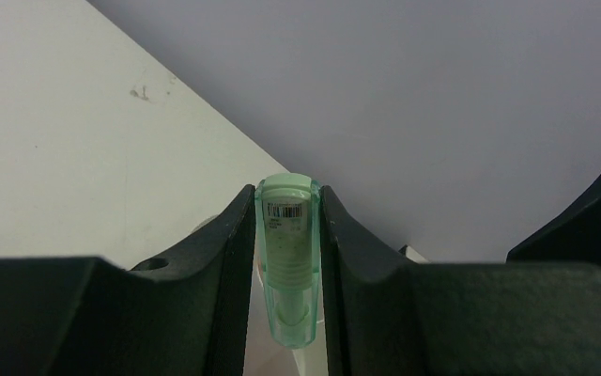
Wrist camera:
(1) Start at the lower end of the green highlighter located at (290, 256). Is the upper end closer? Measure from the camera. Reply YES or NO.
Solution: YES
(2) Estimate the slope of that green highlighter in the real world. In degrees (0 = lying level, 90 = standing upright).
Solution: 53°
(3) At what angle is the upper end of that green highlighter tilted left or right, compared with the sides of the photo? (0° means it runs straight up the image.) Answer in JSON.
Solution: {"direction": "left", "degrees": 2}
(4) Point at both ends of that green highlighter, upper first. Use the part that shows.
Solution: (287, 173) and (294, 349)
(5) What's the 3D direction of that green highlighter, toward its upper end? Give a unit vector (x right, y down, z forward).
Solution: (-0.02, -0.87, -0.49)
